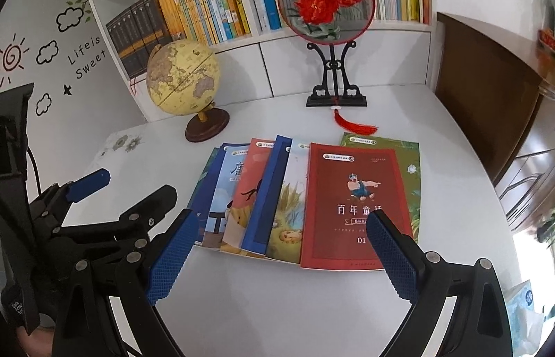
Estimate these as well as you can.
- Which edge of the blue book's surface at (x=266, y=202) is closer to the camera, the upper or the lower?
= Lower
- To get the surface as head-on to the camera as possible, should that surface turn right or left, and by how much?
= Turn it right by 3°
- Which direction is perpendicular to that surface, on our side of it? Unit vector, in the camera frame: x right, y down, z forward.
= x=0.00, y=-0.58, z=-0.82
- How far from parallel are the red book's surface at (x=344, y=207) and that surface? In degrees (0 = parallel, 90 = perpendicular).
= 4°
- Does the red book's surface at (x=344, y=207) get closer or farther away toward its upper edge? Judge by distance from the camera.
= Farther away
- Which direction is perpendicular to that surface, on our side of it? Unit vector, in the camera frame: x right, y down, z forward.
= x=-0.06, y=-0.58, z=-0.81
